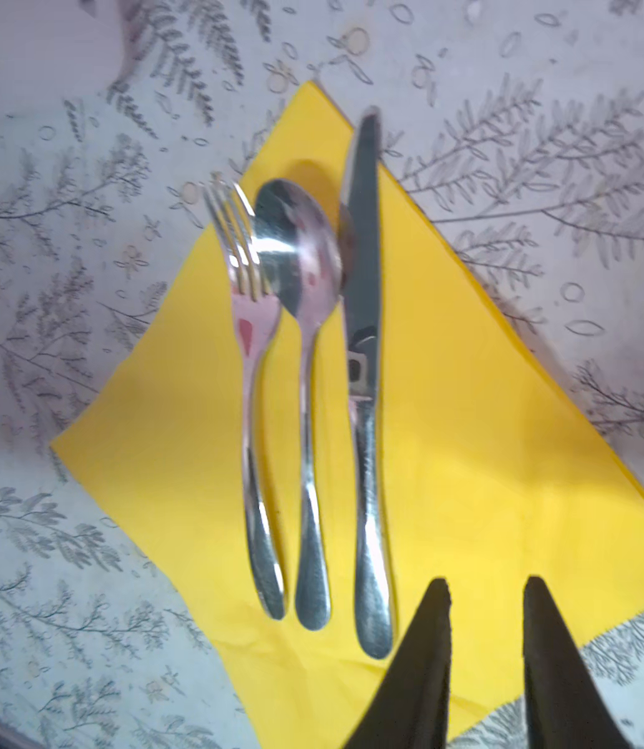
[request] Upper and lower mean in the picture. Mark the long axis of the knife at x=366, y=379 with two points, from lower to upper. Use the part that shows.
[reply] x=373, y=660 and x=359, y=105
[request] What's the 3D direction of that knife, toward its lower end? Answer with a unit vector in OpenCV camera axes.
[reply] x=0.04, y=0.99, z=0.14
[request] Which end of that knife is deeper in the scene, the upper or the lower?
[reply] the lower end
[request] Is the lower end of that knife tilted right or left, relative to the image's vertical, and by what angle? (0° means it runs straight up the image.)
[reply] 1° right
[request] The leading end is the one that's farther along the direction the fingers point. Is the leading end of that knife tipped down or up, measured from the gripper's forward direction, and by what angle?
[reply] 70° up
